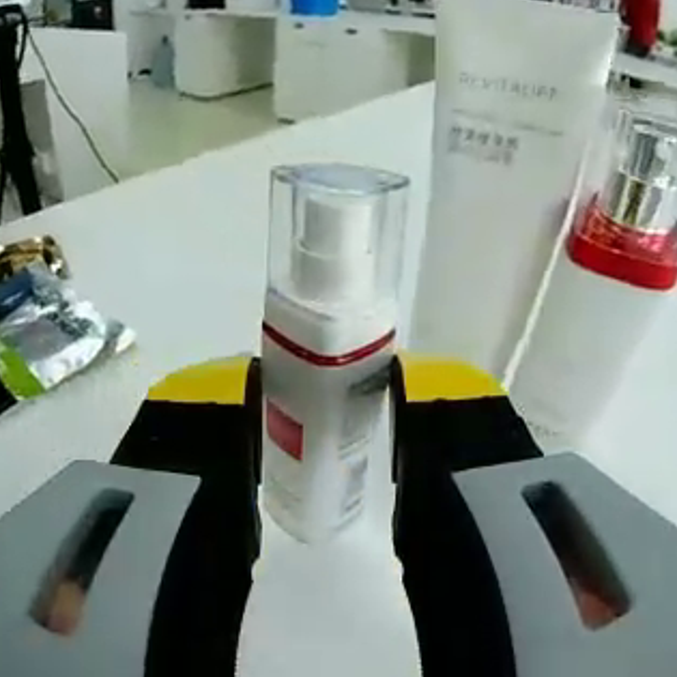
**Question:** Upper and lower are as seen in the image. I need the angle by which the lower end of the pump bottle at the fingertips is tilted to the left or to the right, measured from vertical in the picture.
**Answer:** left by 6°

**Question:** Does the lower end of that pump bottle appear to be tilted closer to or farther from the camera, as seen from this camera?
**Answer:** farther

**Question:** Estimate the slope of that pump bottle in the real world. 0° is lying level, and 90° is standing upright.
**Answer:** 76°

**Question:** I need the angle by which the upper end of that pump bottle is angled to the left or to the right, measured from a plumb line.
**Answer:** right by 1°

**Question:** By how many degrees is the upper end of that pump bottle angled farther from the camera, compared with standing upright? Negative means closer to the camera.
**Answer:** 14

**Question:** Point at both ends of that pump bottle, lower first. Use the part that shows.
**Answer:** <306, 544> and <345, 164>

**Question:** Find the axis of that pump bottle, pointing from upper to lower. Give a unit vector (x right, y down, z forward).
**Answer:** [-0.09, 0.86, 0.50]

